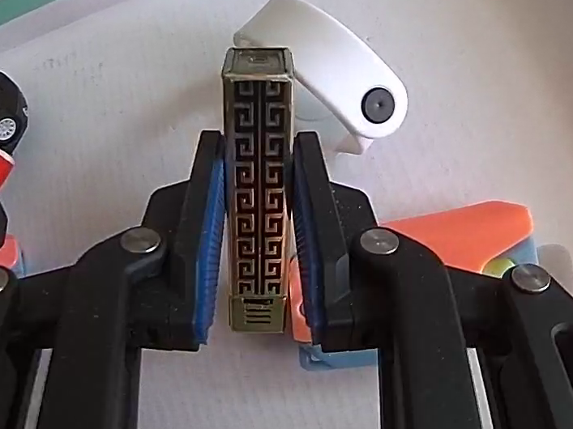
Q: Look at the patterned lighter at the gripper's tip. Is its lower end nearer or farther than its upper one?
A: Farther
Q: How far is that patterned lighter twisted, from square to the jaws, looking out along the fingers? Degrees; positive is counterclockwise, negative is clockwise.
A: 0
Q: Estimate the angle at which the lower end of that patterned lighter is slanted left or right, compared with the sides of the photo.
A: 0°
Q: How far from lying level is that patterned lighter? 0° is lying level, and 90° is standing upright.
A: 39°
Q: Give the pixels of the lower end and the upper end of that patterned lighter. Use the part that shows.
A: (255, 332) and (257, 48)
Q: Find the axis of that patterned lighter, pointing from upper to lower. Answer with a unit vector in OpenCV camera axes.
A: x=-0.02, y=0.87, z=0.49
